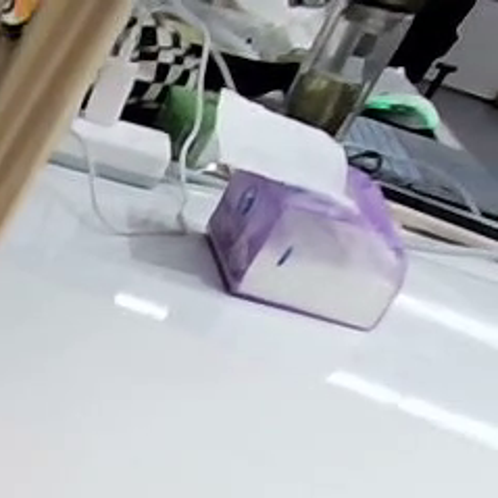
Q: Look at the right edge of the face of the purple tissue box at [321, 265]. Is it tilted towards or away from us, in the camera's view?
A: Away
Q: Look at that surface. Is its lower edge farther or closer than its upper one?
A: Farther
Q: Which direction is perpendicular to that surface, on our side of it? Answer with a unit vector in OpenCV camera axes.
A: (0.23, 0.27, -0.93)
